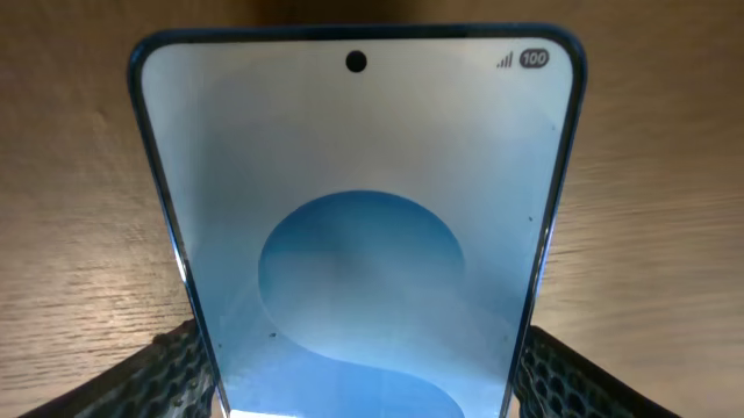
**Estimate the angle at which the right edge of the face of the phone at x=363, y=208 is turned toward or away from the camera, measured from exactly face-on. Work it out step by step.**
Normal (right, down, forward): [0.00, 0.43, -0.90]
Result: 1° toward the camera.

